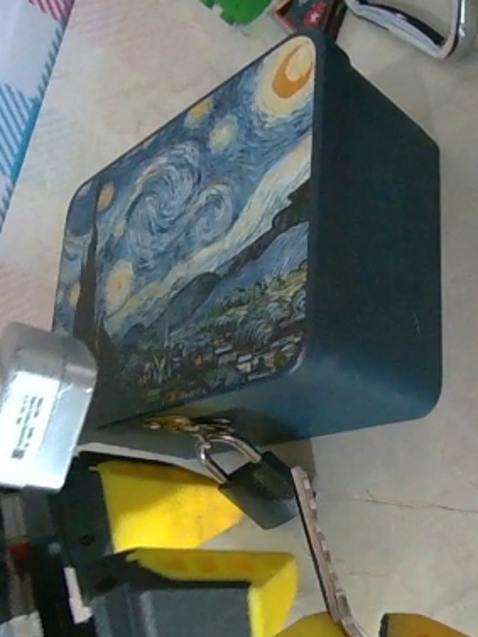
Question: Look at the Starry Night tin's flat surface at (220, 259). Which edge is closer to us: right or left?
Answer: the right edge

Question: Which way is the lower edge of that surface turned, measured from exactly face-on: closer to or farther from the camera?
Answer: closer to the camera

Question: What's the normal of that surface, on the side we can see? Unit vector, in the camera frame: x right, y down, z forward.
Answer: [-0.76, -0.29, -0.58]

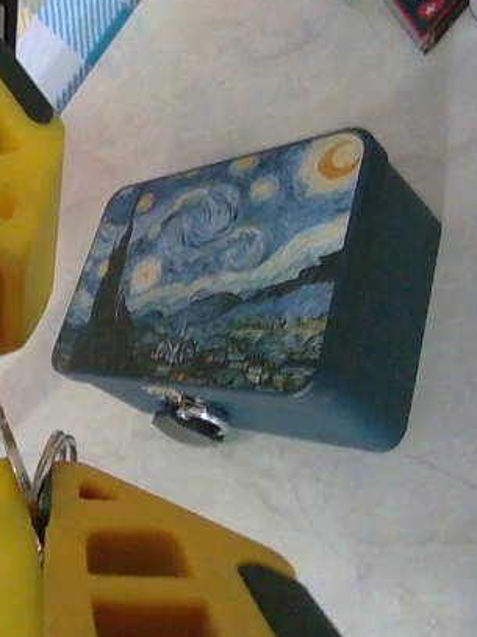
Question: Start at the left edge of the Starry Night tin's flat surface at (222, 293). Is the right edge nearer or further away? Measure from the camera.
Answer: nearer

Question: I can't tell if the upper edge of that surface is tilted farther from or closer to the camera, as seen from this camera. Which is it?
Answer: farther from the camera

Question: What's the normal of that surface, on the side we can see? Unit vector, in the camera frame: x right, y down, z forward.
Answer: [-0.55, -0.42, -0.72]

